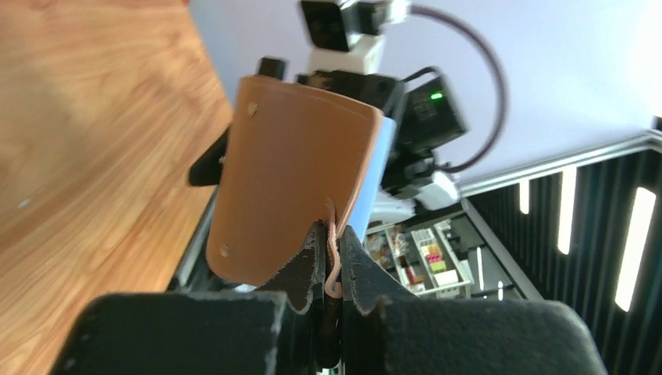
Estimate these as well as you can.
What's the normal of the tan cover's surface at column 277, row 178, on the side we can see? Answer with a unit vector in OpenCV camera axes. [-0.35, 0.04, -0.94]
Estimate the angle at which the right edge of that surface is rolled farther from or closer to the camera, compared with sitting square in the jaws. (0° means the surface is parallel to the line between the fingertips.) Closer by 20°.
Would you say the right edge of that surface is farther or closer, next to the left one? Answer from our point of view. Closer.
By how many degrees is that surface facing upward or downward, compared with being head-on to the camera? Down by 1°.
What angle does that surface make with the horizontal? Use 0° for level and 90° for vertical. 75°.
